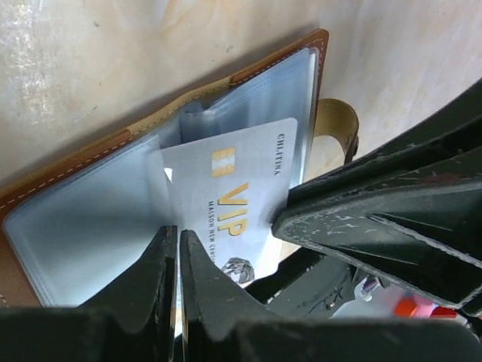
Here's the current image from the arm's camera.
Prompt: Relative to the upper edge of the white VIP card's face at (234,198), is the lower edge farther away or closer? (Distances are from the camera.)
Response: farther away

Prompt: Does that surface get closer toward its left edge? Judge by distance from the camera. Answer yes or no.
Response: yes

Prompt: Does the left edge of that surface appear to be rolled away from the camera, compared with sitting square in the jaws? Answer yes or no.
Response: no

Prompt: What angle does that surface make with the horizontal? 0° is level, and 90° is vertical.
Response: 20°

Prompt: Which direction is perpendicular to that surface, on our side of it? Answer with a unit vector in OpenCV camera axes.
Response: (0.47, 0.52, -0.72)

